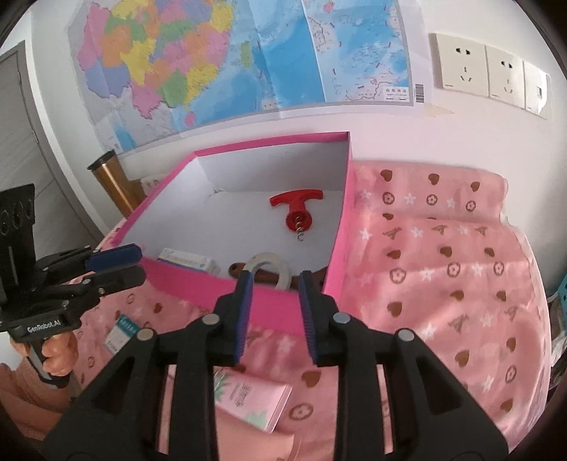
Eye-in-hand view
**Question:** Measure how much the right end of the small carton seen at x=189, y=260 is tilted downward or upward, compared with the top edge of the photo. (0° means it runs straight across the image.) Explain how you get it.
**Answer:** Ends: right x=220, y=268; left x=158, y=252
Result: 15 deg downward

